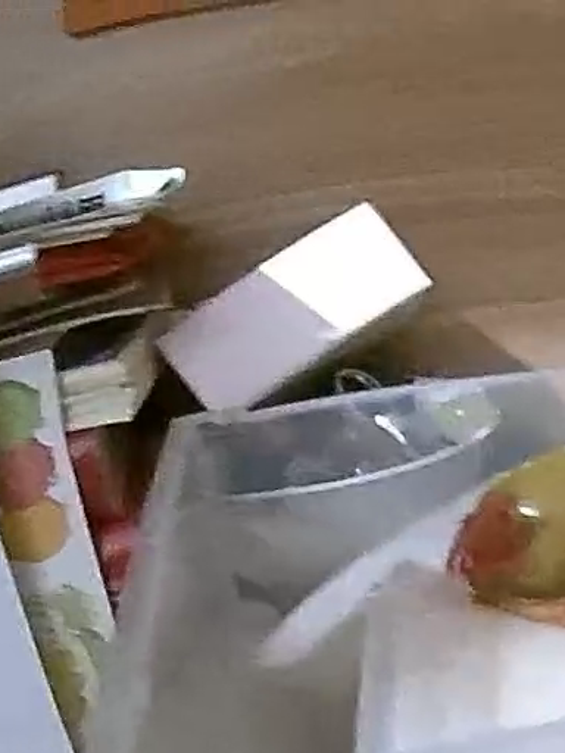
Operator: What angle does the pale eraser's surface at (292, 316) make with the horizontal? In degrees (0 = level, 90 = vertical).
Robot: 75 degrees
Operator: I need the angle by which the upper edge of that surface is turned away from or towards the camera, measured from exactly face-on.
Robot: away by 7 degrees
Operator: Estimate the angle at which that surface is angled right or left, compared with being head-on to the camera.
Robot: left by 1 degree
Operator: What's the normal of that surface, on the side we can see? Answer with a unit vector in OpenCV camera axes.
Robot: x=-0.03, y=-0.06, z=-1.00
